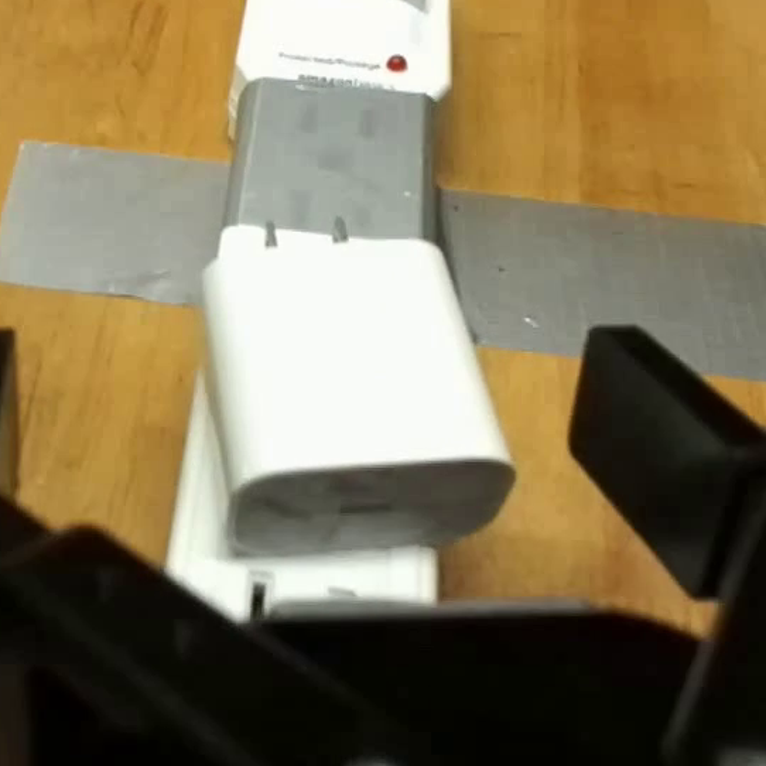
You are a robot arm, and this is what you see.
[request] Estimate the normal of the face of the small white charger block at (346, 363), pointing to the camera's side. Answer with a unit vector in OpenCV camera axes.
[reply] [0.15, -0.64, -0.76]
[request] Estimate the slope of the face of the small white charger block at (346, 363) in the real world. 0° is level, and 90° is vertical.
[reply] 5°
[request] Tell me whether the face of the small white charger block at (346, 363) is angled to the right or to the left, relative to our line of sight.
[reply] to the right
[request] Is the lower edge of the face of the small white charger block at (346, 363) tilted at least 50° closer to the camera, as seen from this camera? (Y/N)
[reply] N
